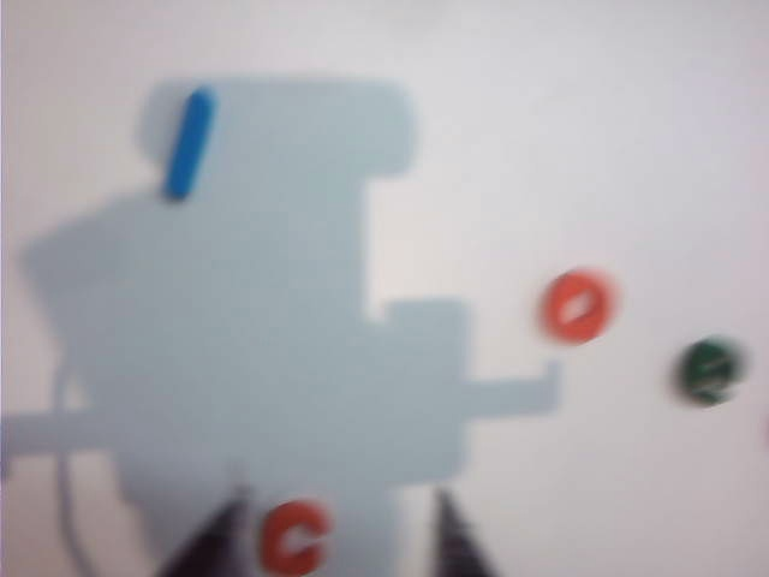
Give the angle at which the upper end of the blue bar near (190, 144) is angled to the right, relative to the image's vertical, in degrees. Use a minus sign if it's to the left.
15
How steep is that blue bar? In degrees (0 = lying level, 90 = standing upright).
0 deg
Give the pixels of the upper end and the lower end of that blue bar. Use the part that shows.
(206, 87) and (176, 199)
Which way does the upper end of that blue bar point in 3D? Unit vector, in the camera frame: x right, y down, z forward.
(0.28, -0.96, -0.07)
